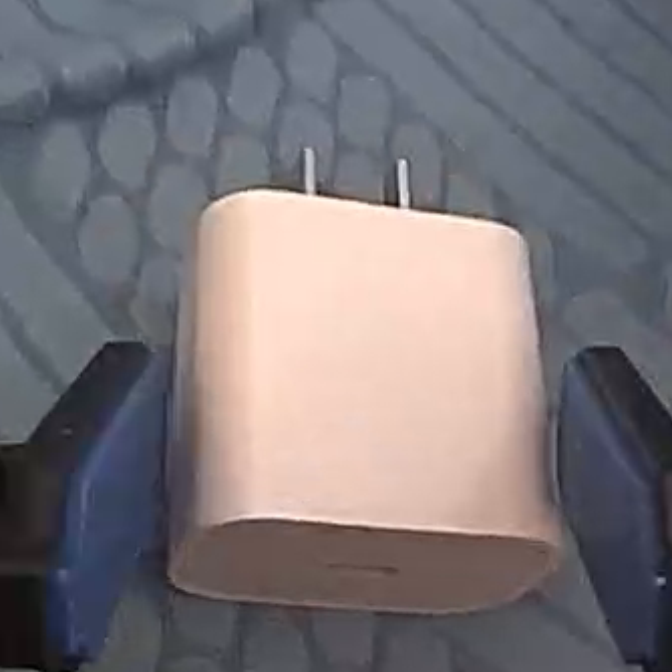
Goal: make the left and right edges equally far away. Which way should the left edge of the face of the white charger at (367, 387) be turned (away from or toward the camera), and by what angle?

Turn it away from the camera by 19 degrees

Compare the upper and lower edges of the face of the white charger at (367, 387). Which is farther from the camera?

Upper

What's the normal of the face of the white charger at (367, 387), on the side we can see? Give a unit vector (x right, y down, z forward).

x=0.28, y=-0.45, z=-0.85

